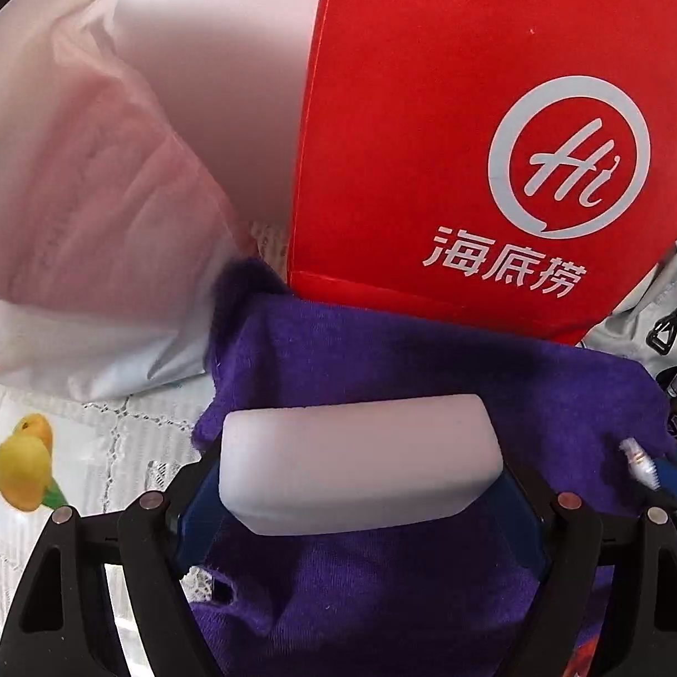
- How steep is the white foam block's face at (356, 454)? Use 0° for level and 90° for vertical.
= 10 degrees
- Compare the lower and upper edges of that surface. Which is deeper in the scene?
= the upper edge
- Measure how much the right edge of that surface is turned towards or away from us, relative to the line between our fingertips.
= 3 degrees away from us
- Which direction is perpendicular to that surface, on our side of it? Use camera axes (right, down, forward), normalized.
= [0.03, -0.64, -0.77]
